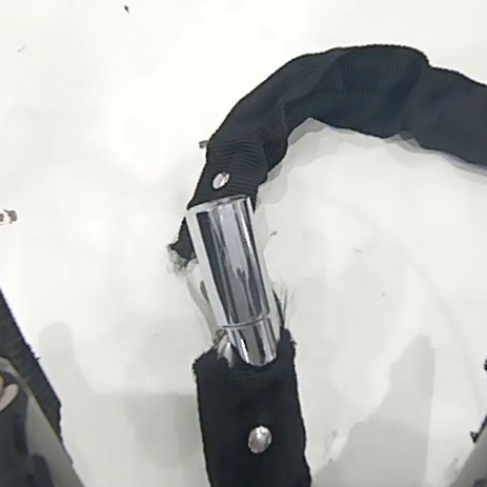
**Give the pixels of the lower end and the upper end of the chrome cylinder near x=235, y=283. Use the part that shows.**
x=254, y=367 and x=217, y=199

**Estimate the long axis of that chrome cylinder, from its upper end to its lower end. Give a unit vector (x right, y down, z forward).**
[0.21, 0.98, 0.07]

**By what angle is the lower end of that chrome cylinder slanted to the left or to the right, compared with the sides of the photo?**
12° right

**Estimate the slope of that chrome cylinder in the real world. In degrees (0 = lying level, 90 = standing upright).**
25°

